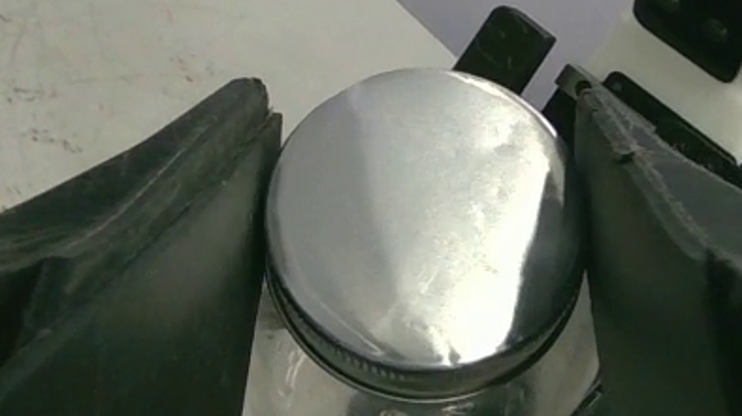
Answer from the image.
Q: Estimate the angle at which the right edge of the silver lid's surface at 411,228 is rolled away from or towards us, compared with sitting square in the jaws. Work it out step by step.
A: Normal (right, down, forward): [-0.02, -0.42, -0.91]
Line between the fingertips: [0.99, 0.02, -0.10]
Result: away by 4 degrees
